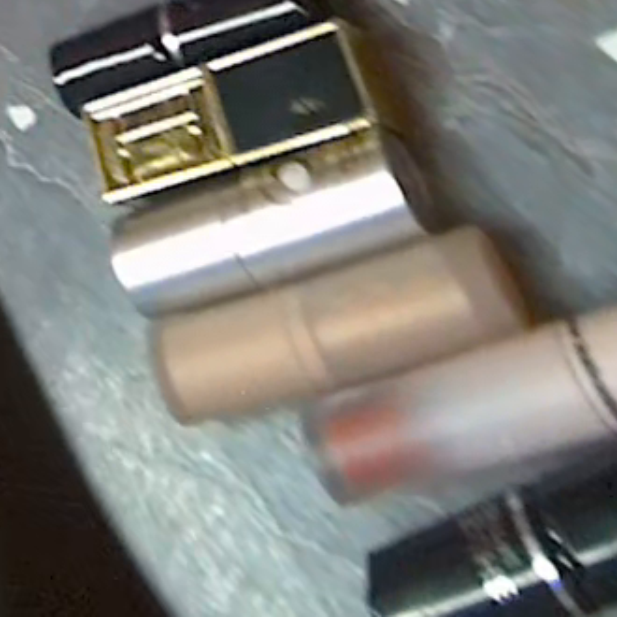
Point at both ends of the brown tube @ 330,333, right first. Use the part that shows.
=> 509,274 and 161,390
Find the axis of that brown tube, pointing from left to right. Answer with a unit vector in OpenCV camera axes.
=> [0.89, -0.36, -0.29]
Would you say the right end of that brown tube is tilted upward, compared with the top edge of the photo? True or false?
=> true
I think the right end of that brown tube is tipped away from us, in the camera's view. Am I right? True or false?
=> false
